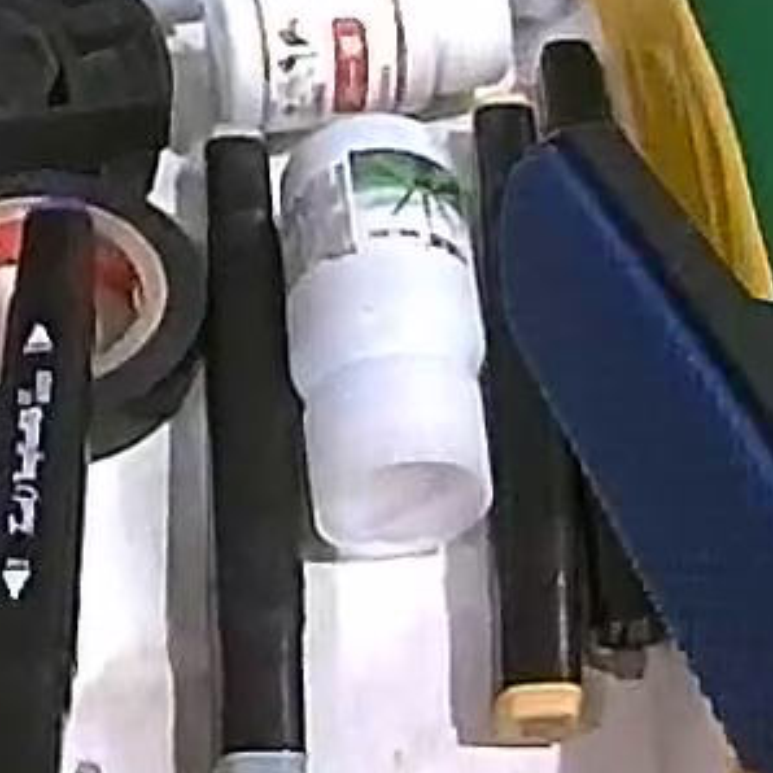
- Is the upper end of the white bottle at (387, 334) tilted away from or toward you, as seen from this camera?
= away
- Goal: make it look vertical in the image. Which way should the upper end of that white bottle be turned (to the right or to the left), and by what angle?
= turn it 7° right
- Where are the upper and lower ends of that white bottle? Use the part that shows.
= (358, 114) and (411, 553)
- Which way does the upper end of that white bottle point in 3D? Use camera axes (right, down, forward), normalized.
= x=-0.12, y=-0.87, z=0.47
